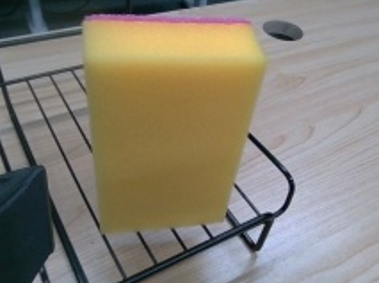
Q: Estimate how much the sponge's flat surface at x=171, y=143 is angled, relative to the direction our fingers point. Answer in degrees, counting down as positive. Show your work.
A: Normal (right, down, forward): x=0.18, y=0.66, z=-0.72
Fingers: x=-0.01, y=-0.25, z=0.97
Result: 28
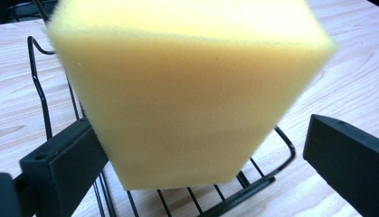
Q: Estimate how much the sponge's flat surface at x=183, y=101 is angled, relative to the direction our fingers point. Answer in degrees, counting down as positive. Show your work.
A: Normal (right, down, forward): x=0.10, y=0.78, z=-0.61
Fingers: x=-0.01, y=-0.30, z=0.95
Result: 34
